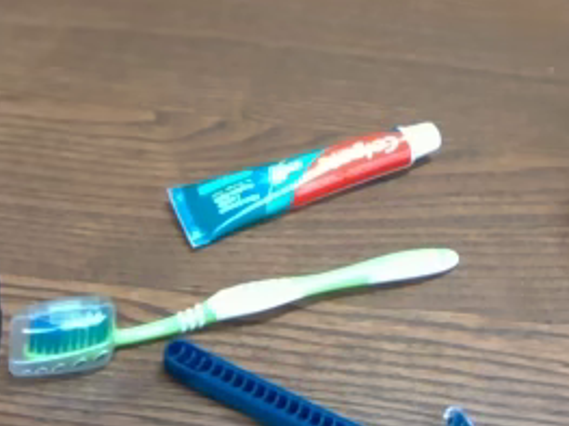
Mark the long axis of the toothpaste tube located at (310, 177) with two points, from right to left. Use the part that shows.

(439, 135) and (175, 220)

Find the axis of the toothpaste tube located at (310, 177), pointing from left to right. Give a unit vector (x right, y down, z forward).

x=0.90, y=-0.29, z=0.32

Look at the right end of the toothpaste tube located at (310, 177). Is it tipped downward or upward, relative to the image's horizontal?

up

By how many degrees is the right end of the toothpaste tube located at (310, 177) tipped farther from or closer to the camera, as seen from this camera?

22° farther

